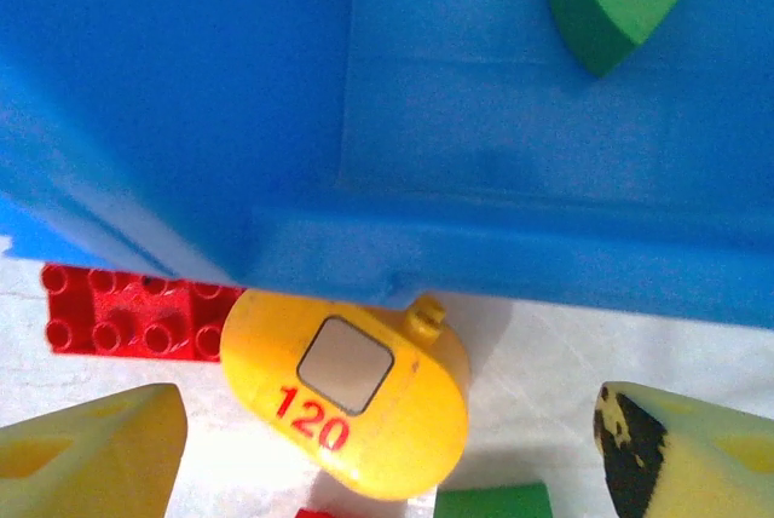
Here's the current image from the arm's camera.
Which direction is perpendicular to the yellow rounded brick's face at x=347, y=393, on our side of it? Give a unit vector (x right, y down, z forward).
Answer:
x=-0.17, y=0.13, z=-0.98
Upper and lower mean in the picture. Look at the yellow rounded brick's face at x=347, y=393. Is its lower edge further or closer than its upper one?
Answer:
Further.
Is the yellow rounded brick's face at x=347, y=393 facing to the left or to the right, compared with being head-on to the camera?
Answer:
Left.
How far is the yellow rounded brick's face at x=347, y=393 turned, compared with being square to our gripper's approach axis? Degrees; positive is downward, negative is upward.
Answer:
-22
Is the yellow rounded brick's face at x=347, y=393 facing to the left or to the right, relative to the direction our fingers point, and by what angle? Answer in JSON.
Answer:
{"direction": "left", "degrees": 11}
